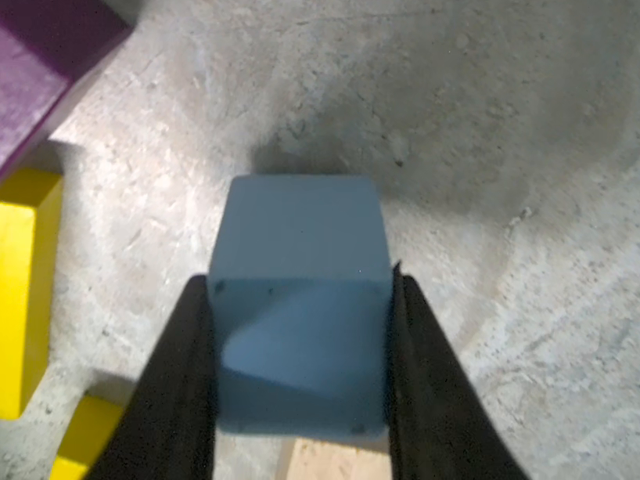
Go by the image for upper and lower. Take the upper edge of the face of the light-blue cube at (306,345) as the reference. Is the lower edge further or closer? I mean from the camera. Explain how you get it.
Normal (right, down, forward): [0.02, 0.48, -0.88]
Result: further
